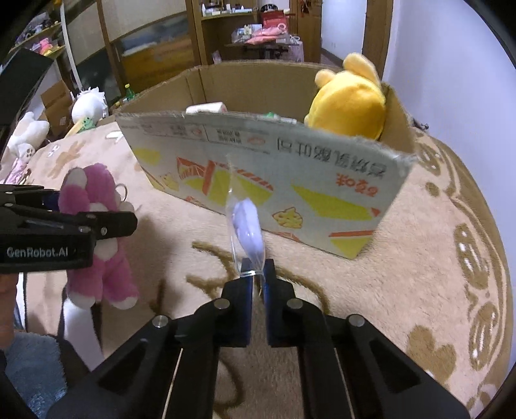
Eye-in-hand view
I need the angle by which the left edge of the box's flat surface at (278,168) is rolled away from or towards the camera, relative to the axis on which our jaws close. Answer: 25 degrees away from the camera
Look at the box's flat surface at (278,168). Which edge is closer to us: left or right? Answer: the right edge
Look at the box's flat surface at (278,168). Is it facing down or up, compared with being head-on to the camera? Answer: down
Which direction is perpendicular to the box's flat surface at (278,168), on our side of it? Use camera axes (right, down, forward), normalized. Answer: [-0.42, 0.76, -0.50]
